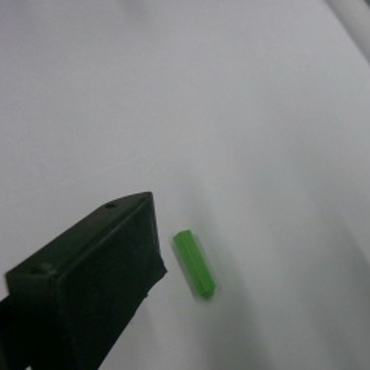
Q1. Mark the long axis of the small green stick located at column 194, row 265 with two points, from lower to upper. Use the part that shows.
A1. column 209, row 299 and column 179, row 231

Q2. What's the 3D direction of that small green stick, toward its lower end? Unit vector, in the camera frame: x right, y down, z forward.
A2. [0.37, 0.83, -0.42]

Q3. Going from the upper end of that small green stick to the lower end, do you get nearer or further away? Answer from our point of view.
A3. nearer

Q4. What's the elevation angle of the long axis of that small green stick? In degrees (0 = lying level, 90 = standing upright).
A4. 0°

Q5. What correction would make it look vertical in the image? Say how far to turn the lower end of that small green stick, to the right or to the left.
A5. turn it 24° left

